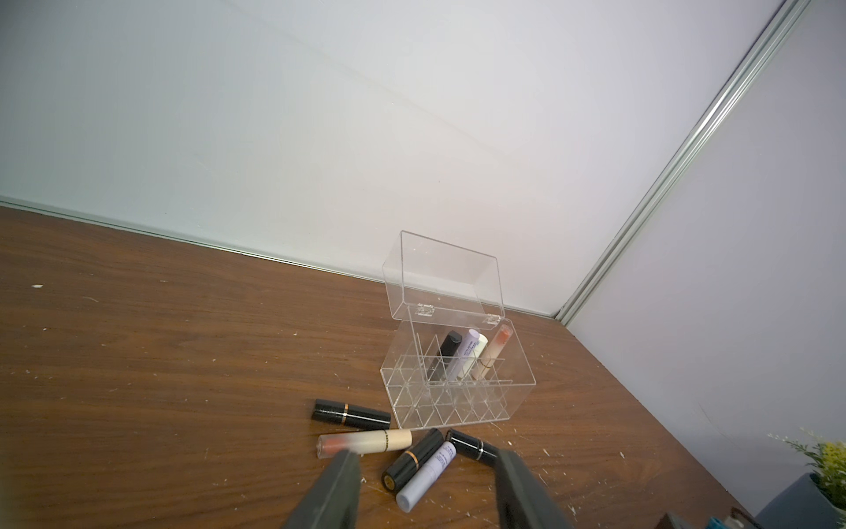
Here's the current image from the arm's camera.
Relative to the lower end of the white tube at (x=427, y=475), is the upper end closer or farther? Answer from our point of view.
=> Farther
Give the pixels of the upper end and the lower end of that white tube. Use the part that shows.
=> (x=453, y=445) and (x=399, y=507)
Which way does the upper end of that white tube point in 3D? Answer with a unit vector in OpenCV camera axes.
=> x=0.60, y=-0.10, z=0.79
